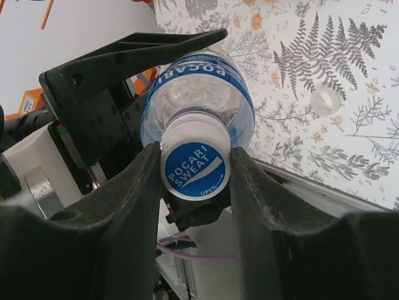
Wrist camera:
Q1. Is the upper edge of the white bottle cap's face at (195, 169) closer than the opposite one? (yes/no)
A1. Yes.

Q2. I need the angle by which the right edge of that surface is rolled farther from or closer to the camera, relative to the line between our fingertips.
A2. 0°.

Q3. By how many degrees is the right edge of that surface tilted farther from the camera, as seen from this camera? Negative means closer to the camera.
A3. -1

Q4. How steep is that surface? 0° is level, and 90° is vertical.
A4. 58°.

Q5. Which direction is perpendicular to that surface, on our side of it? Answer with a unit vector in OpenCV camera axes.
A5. x=-0.01, y=0.47, z=-0.88

